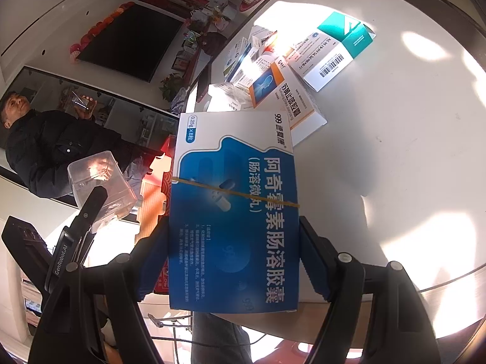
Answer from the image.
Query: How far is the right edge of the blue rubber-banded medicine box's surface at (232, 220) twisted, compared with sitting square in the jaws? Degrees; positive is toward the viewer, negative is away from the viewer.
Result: 2
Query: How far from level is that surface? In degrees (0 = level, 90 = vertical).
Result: 52°.
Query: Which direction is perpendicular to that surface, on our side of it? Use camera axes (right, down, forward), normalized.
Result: [0.02, -0.29, -0.96]
